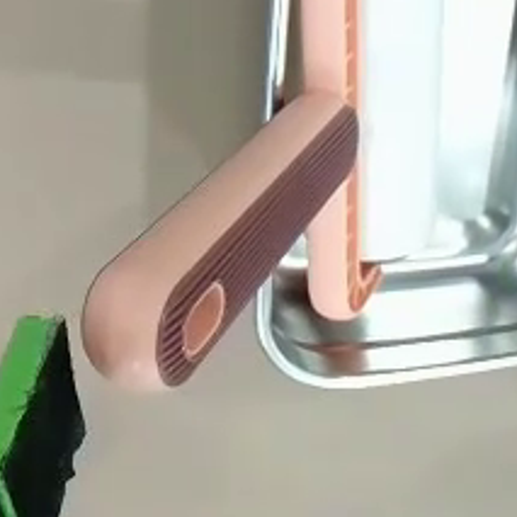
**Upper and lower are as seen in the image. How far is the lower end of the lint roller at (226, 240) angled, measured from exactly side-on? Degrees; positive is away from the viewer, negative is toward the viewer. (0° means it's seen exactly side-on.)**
-54

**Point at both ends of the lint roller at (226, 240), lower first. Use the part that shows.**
(101, 373) and (350, 106)

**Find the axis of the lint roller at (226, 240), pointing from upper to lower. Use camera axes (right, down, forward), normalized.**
(-0.40, 0.48, -0.78)

